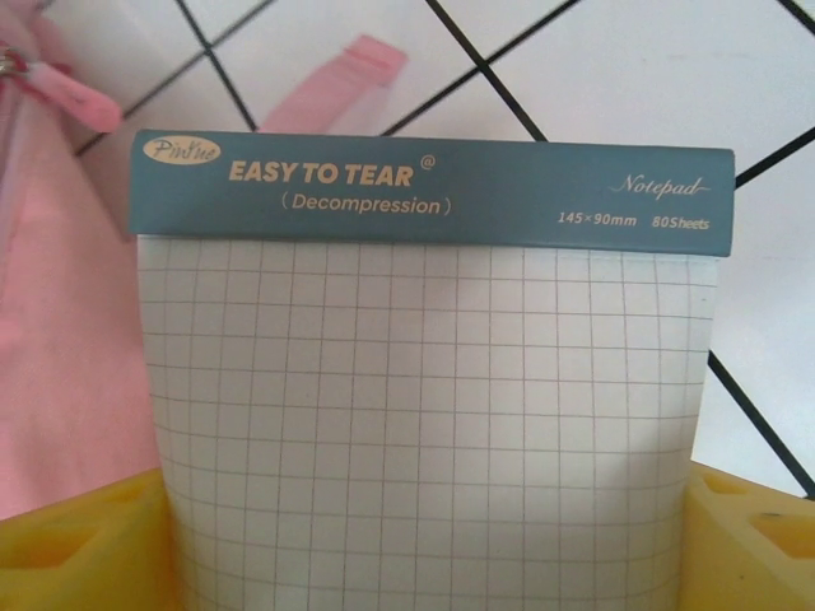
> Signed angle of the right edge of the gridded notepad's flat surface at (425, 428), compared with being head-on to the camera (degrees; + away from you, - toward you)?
0
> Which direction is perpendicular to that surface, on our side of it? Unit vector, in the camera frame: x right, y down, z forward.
x=-0.04, y=-0.03, z=-1.00
